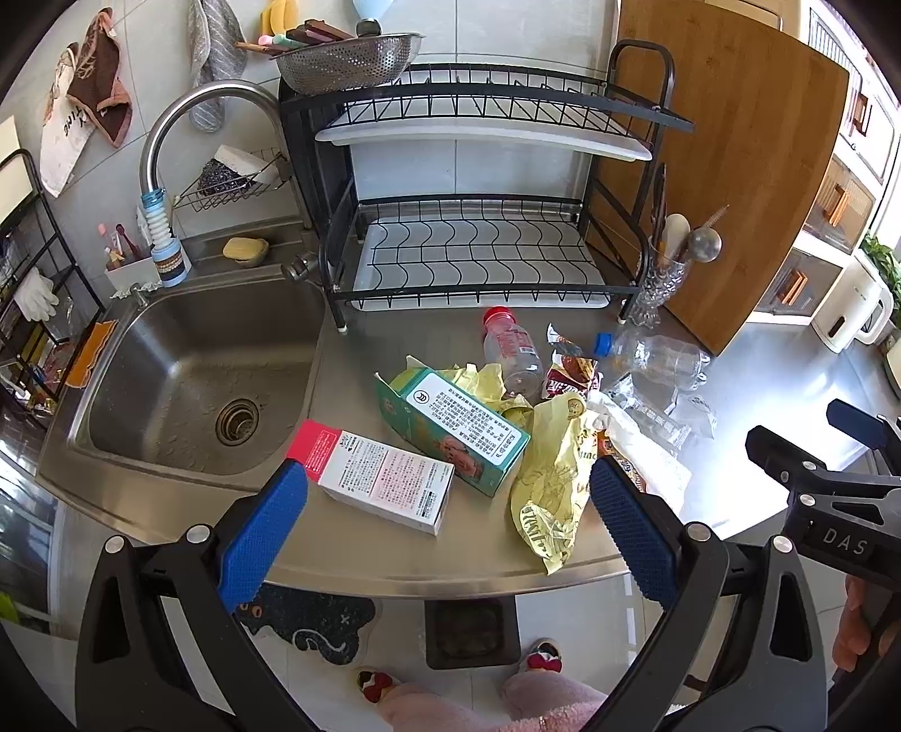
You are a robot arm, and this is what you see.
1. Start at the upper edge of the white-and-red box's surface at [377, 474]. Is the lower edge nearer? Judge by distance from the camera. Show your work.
Normal (right, down, forward): (0.02, -0.59, -0.81)
Result: yes
